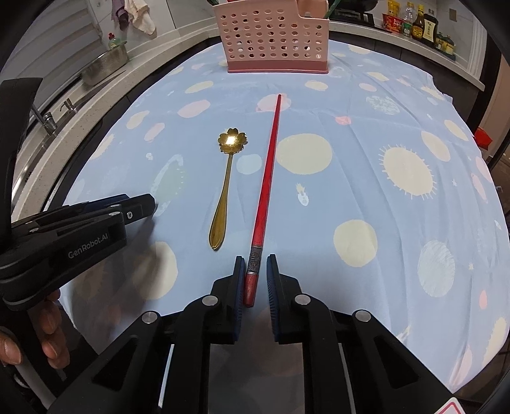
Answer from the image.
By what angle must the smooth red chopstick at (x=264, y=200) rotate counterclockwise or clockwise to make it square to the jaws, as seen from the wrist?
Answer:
Turn it counterclockwise by 12 deg
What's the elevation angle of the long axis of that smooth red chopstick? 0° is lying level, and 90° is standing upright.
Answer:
1 deg
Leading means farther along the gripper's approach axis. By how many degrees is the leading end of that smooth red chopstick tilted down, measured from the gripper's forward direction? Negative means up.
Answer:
-47
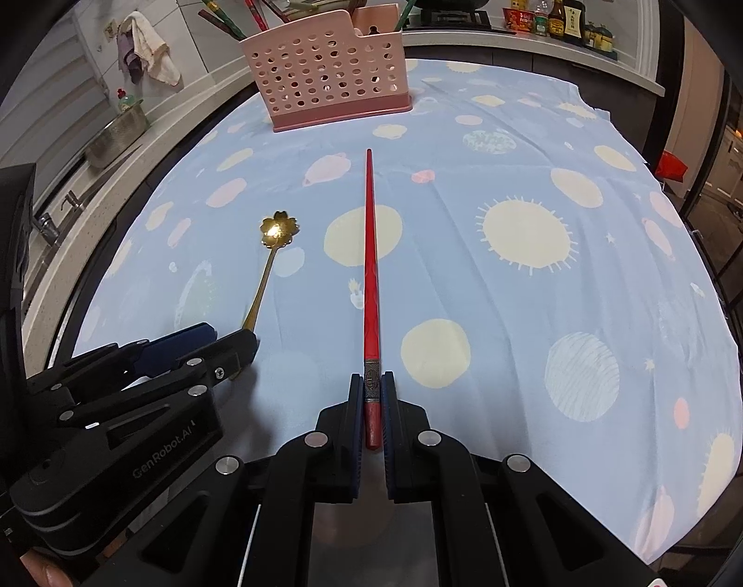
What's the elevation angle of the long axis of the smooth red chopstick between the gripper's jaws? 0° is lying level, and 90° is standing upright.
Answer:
2 deg
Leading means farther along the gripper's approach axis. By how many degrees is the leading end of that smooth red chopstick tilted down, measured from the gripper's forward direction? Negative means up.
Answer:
-44
